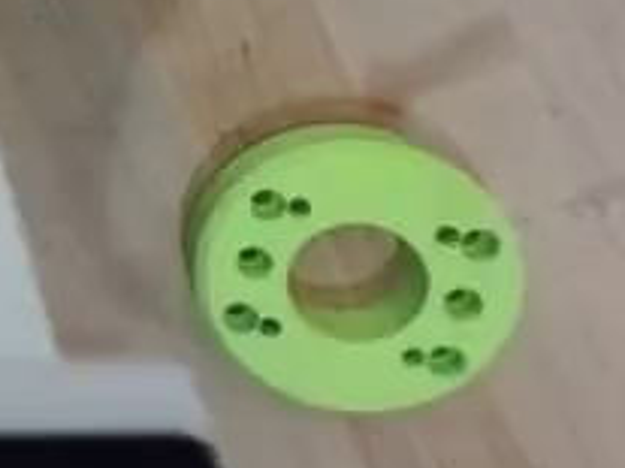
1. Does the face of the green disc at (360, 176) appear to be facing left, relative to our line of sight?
no
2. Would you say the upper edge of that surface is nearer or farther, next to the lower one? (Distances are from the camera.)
nearer
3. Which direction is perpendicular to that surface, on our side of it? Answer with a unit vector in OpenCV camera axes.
x=0.25, y=0.39, z=-0.88
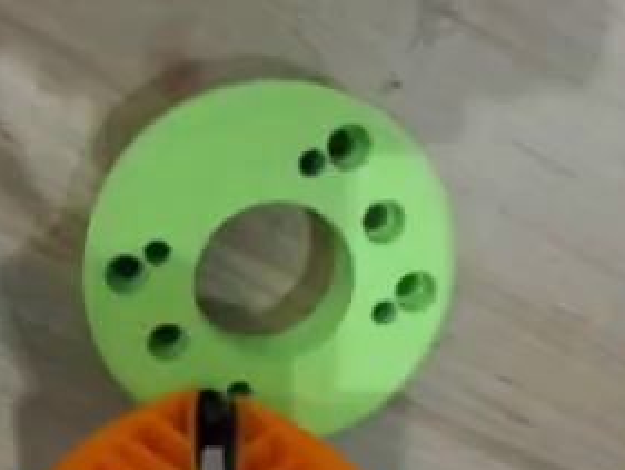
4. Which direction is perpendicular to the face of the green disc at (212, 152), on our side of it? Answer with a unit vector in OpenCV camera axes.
x=0.24, y=0.19, z=-0.95
